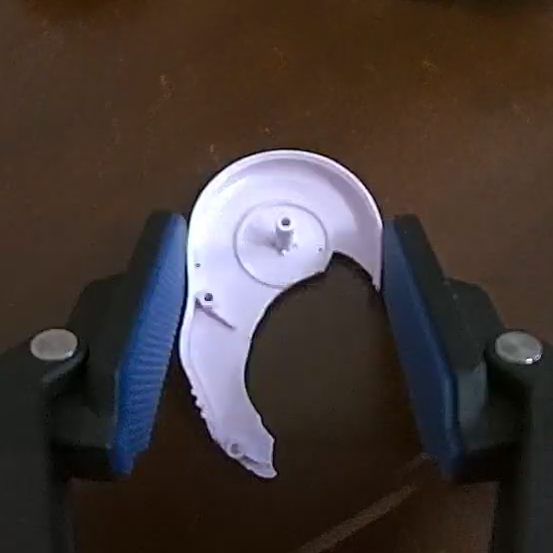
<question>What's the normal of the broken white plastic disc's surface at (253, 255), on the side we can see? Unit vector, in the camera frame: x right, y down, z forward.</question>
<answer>x=0.10, y=-0.13, z=-0.99</answer>
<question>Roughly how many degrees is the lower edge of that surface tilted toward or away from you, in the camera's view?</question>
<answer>9 degrees toward me</answer>
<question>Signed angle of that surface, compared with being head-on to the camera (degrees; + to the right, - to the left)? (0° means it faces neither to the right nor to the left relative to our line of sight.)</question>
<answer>4</answer>
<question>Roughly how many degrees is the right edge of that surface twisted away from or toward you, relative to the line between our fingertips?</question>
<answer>5 degrees away from me</answer>
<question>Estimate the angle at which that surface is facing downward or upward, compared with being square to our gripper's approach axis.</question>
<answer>42 degrees upward</answer>
